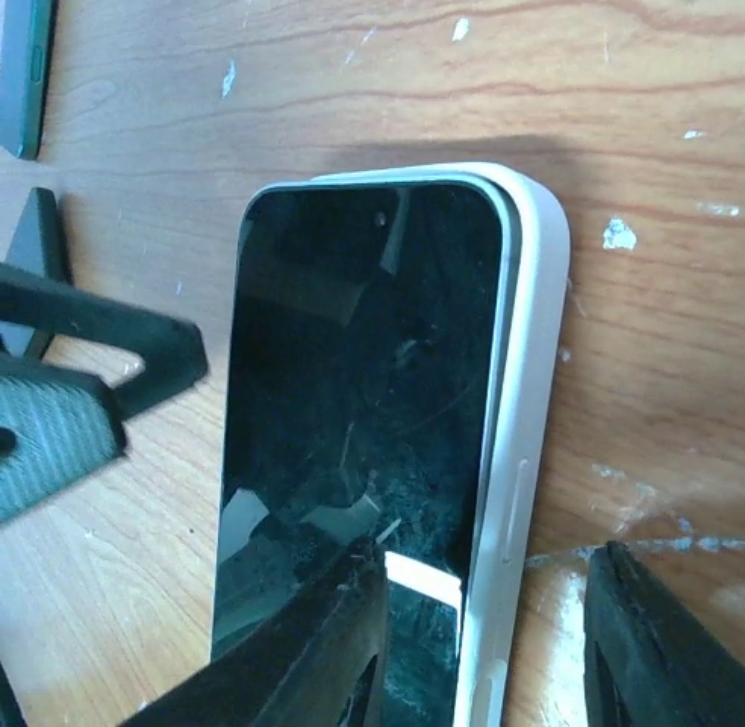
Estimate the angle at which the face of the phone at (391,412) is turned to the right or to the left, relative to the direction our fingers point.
38 degrees to the left
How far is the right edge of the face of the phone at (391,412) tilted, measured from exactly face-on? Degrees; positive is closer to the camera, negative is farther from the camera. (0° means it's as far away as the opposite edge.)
46
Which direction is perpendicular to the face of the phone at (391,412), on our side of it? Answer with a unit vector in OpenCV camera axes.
[-0.73, 0.03, -0.68]
